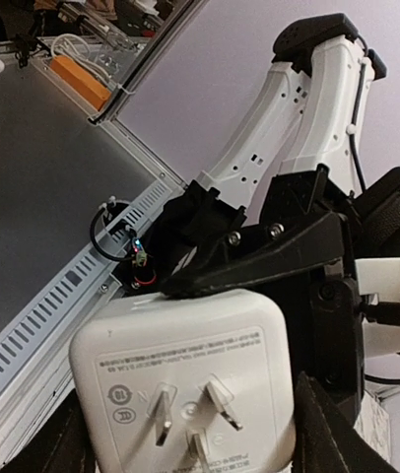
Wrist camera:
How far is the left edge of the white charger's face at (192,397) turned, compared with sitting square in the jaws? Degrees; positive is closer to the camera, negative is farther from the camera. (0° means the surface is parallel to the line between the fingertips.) 5
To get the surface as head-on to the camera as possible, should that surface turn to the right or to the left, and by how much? turn it 7° to the left
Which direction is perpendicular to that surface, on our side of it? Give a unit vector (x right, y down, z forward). x=0.13, y=-0.07, z=-0.99
